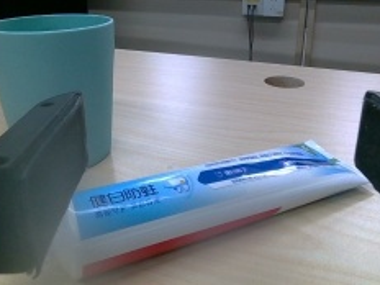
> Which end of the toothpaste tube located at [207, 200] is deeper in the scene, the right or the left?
the right end
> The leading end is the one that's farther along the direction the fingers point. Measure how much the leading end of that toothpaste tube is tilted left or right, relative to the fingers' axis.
right by 60°
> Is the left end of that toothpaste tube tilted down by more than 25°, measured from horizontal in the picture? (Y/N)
N
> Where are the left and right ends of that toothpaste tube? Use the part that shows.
[52, 246] and [356, 155]
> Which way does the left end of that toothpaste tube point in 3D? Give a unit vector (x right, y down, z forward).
[-0.87, 0.17, -0.47]
